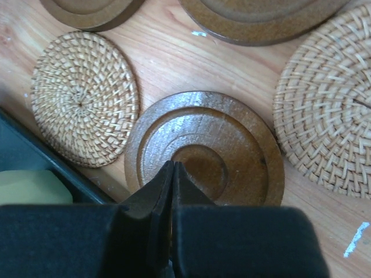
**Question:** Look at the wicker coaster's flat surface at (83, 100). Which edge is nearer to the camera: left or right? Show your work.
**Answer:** Normal (right, down, forward): (-0.34, 0.18, -0.92)
Result: right

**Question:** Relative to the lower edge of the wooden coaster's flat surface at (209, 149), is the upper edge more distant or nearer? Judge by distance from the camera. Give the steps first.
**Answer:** Normal (right, down, forward): (-0.35, 0.19, -0.92)
Result: nearer

